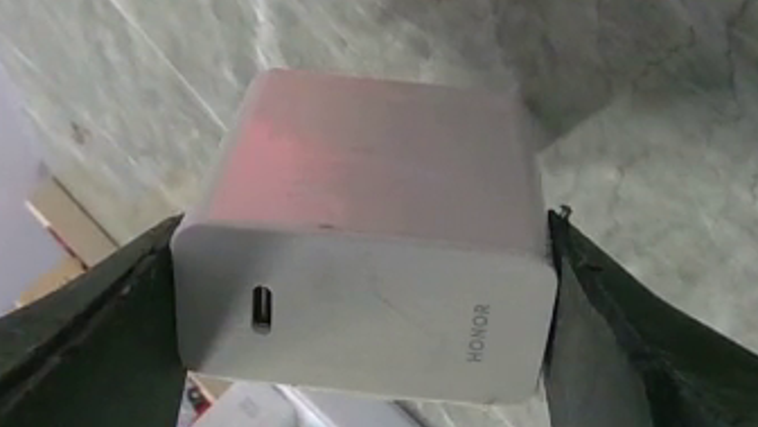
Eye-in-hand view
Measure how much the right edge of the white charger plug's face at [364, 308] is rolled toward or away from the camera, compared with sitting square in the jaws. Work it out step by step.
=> Normal (right, down, forward): x=-0.09, y=0.50, z=-0.86
Line between the fingertips: x=1.00, y=0.00, z=-0.03
Result: 4 degrees toward the camera
